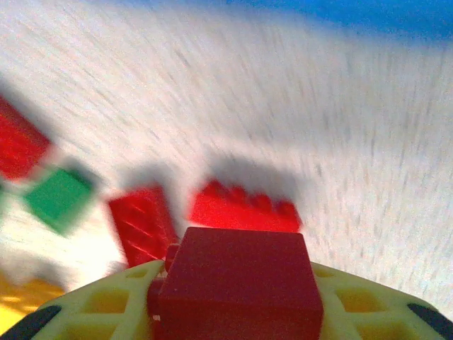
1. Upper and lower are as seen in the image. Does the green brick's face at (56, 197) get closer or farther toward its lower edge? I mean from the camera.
Closer.
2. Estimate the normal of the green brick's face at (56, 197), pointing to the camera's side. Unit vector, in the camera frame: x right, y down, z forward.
x=0.34, y=-0.47, z=-0.81
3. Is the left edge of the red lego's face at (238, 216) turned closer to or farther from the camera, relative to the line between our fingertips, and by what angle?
5° farther.
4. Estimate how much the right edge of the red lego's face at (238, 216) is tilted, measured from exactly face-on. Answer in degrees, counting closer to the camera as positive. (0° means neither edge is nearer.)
4
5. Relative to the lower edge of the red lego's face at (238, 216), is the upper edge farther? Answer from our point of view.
No.
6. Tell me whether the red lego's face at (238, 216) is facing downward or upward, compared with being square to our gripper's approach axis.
Up.
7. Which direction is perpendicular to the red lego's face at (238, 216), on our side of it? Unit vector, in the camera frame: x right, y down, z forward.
x=-0.11, y=0.11, z=-0.99
